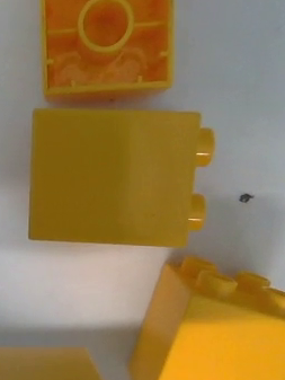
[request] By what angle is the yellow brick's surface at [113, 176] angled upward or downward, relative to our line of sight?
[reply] Down by 7 deg
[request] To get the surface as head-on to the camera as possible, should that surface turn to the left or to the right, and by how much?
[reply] Turn it left by 7 deg
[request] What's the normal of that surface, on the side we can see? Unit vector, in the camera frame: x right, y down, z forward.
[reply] [0.18, 0.15, -0.97]
